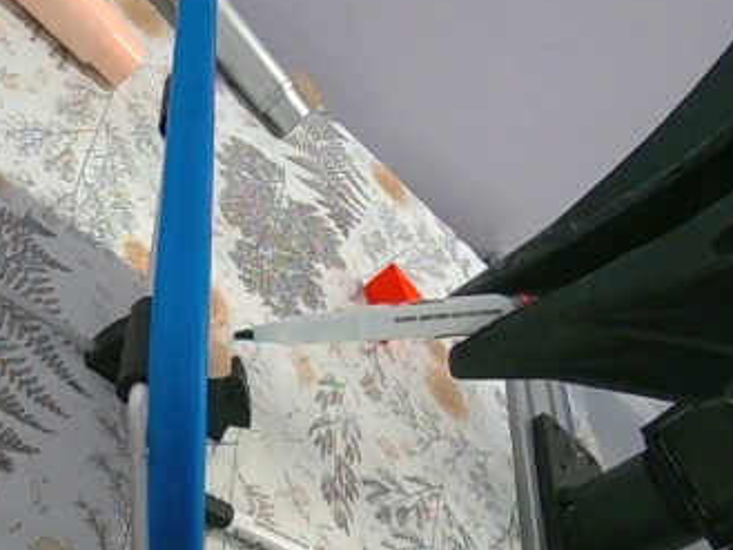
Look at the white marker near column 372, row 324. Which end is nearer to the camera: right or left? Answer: Left.
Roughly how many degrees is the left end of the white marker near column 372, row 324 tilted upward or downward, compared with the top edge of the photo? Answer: 5 deg down.
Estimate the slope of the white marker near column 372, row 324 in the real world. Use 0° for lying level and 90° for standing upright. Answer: 41 deg.
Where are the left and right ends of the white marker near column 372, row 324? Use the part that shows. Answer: column 234, row 336 and column 516, row 311
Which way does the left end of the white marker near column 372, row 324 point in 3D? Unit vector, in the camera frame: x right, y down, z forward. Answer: x=-0.97, y=0.07, z=-0.22
